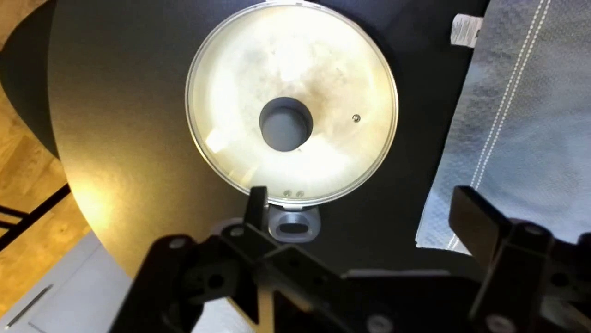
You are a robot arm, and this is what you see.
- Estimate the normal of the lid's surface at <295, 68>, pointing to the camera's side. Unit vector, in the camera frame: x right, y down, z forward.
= (-0.14, 0.45, -0.88)
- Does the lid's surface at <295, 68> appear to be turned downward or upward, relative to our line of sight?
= downward
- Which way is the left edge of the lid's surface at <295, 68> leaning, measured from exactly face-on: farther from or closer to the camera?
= farther from the camera
